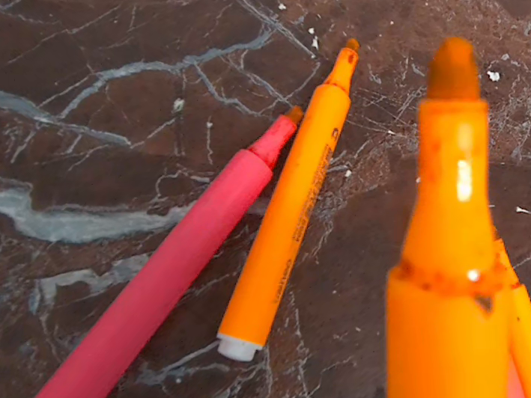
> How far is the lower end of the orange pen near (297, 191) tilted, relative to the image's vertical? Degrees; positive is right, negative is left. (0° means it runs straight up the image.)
-21
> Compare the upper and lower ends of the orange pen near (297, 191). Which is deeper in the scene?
The upper end
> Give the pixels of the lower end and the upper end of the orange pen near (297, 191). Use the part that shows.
(231, 359) and (356, 41)
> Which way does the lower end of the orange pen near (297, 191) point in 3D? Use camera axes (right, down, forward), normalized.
(-0.37, 0.91, -0.21)
